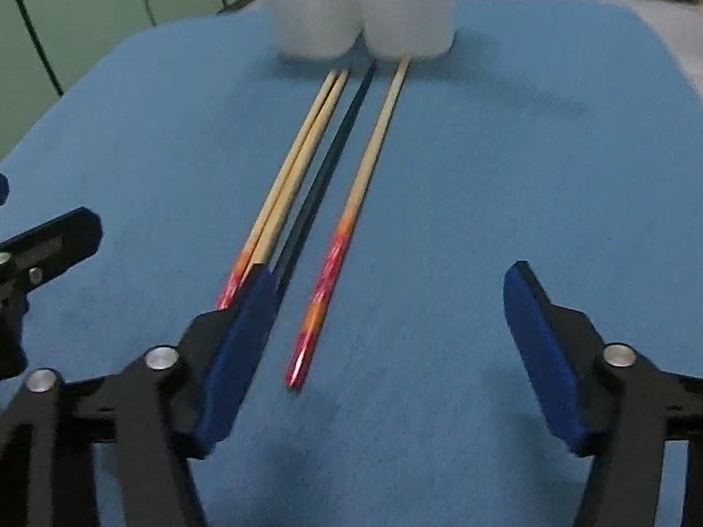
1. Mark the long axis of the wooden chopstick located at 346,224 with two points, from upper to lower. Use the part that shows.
405,57 and 290,389
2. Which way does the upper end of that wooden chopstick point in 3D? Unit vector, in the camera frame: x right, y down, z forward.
[0.25, -0.80, 0.54]
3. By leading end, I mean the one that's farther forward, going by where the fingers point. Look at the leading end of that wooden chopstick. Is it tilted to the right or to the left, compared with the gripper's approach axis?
right
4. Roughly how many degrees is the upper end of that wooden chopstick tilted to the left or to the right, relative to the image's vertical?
right by 19 degrees
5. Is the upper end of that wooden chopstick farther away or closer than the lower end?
farther away
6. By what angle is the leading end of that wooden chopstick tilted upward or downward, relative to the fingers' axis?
up by 26 degrees
